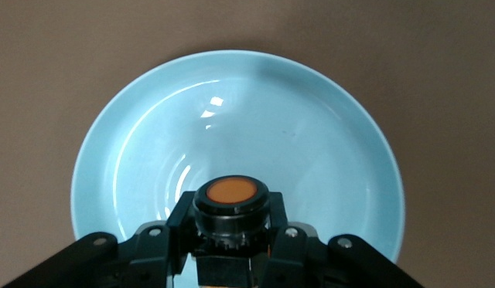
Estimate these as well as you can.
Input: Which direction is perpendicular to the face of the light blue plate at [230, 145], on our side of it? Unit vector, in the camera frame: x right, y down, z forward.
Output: [-0.03, 0.30, -0.95]
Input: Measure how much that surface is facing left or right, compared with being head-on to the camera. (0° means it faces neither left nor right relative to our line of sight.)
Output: Left by 5°
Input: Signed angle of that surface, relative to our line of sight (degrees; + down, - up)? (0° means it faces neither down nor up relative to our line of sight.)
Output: 18
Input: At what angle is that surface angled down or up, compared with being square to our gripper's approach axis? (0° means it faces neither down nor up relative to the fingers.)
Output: Down by 5°
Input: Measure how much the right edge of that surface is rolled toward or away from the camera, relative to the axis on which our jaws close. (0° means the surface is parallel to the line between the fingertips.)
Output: Toward by 1°
